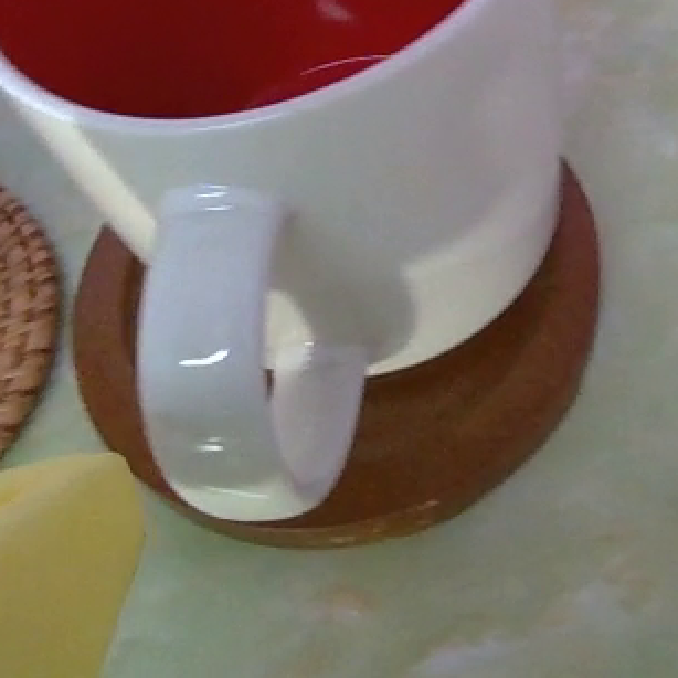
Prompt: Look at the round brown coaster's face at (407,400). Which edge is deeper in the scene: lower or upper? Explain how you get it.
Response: Normal (right, down, forward): (-0.23, -0.44, -0.87)
Result: upper

